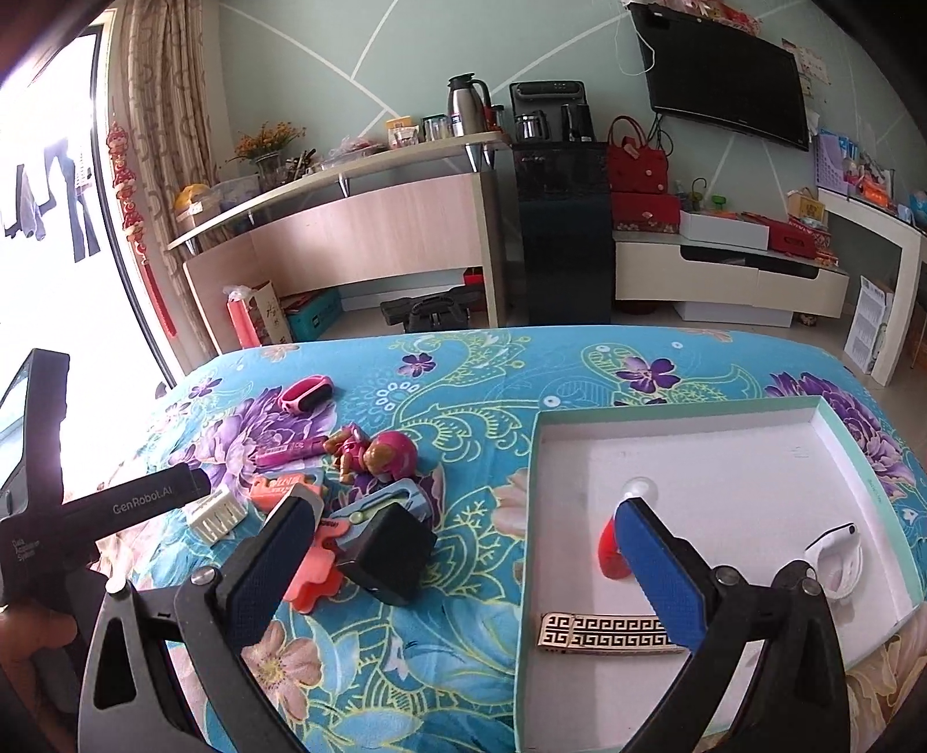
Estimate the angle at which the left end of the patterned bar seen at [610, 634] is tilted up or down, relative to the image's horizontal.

1 degree up

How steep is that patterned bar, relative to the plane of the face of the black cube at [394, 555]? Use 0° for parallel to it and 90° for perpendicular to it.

51 degrees

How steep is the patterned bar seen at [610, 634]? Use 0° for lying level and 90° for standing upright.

0 degrees

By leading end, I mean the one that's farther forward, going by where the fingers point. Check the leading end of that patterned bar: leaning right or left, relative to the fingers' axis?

left

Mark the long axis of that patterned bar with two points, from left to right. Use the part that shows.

[538, 629] and [681, 633]

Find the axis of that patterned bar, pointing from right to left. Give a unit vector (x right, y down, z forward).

[-0.95, -0.02, 0.30]

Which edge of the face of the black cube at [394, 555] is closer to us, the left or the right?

left

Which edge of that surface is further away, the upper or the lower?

upper

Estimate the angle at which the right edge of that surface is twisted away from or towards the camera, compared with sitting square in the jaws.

40 degrees away

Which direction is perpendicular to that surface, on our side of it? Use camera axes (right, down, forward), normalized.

[0.65, -0.51, -0.57]

